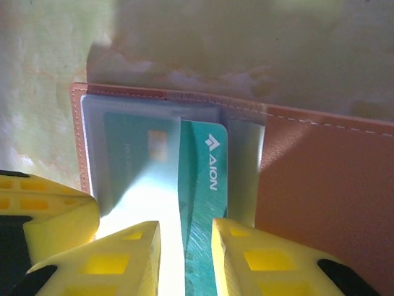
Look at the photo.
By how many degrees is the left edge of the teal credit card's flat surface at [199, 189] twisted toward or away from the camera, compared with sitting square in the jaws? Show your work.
Normal (right, down, forward): (-0.41, 0.29, -0.86)
Line between the fingertips: (1.00, -0.03, 0.04)
Result: 27° away from the camera
